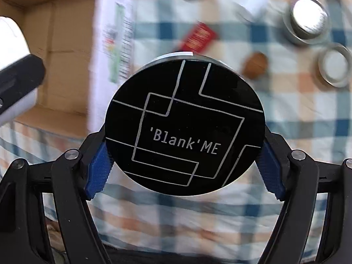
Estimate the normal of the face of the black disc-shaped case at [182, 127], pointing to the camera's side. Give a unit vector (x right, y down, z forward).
x=-0.04, y=0.49, z=-0.87
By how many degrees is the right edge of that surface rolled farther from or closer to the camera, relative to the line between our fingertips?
0°
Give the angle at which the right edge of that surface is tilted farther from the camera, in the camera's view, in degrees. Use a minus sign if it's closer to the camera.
-1
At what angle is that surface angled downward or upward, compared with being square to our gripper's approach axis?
up by 5°
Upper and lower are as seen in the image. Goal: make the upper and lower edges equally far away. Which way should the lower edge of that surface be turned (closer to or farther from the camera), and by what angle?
turn it closer to the camera by 28°
